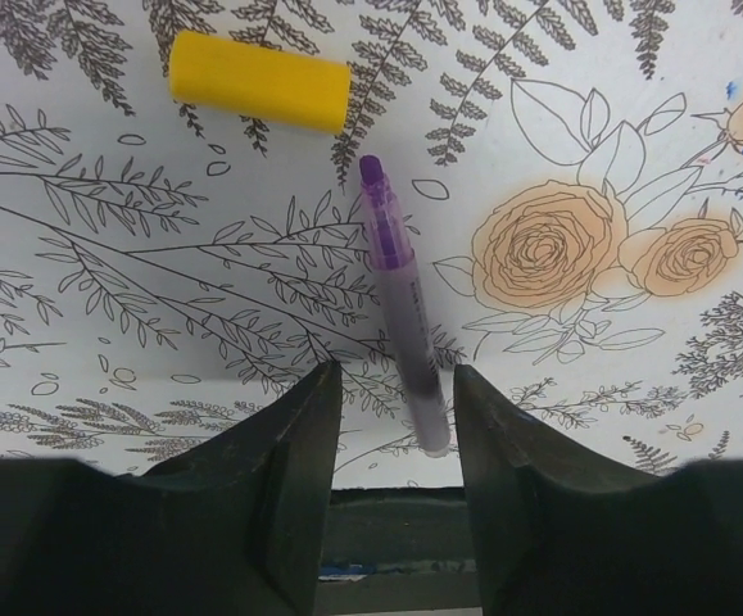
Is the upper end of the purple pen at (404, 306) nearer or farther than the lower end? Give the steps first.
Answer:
Ends: upper (369, 155); lower (439, 456)
Axis, lower to upper (right, down, forward): x=-0.22, y=-0.75, z=-0.63
Result: Nearer
